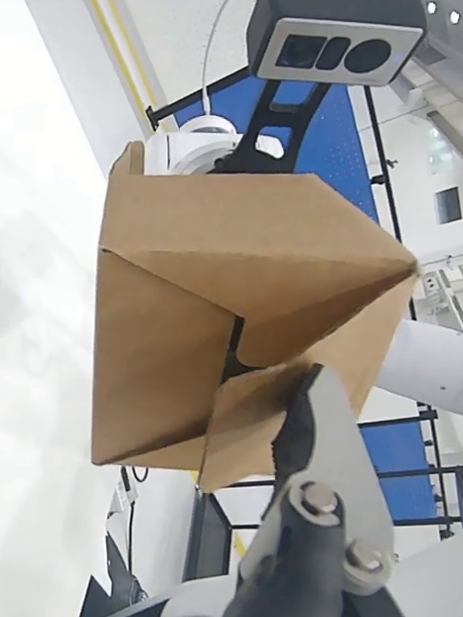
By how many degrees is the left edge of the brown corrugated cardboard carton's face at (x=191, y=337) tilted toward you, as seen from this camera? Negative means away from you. 3
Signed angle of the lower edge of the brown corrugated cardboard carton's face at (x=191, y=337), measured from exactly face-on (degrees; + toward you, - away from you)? -37
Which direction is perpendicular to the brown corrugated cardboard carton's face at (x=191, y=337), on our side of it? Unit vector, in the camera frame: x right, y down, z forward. (0.11, 0.56, -0.82)
